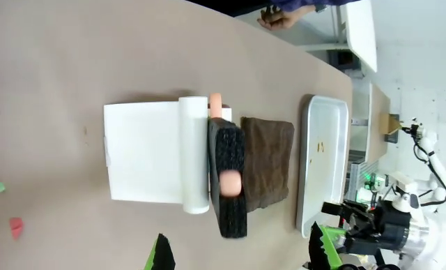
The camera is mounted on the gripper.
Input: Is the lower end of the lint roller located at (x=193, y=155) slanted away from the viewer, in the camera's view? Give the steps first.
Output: Ends: lower (x=196, y=213); upper (x=191, y=96)
Axis, upper to lower (right, down, forward): [0.02, 1.00, 0.08]
Result: Yes.
